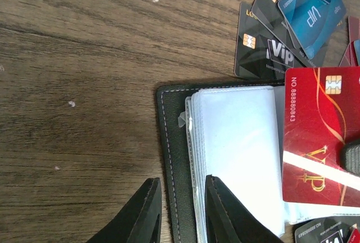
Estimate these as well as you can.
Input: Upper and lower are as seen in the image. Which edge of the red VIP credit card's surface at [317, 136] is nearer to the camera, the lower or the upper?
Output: upper
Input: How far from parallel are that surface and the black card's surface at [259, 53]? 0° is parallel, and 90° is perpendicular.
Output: 40°
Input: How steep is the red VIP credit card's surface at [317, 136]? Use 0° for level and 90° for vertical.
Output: 39°
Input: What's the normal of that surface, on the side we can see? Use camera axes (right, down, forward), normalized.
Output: [-0.23, 0.11, -0.97]
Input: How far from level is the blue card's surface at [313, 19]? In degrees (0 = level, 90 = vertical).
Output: 1°
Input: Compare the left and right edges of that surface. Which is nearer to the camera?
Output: left
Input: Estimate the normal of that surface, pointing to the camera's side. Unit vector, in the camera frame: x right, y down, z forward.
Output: [0.44, -0.02, -0.90]
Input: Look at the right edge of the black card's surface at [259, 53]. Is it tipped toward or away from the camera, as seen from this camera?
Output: away
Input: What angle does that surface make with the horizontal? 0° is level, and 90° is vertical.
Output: 0°
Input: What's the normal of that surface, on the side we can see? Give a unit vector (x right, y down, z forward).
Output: [0.43, -0.02, -0.90]
